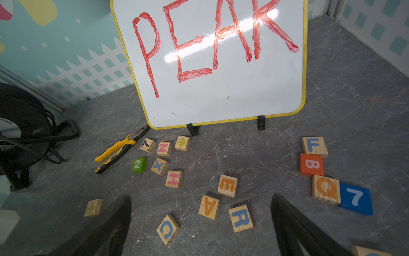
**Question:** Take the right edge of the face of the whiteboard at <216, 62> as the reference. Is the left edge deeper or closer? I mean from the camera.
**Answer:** Deeper

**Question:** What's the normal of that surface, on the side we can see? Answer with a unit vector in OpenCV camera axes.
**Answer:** [-0.24, 0.36, -0.90]

